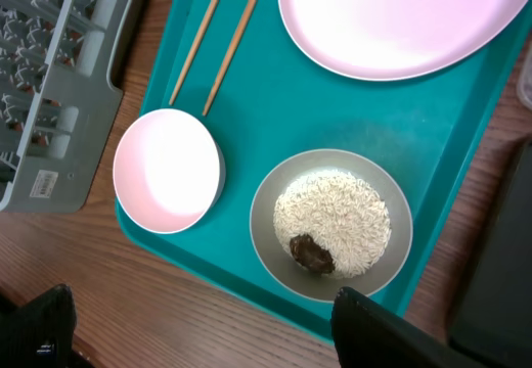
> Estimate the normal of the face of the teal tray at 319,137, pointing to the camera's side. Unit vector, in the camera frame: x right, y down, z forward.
[-0.25, 0.00, -0.97]
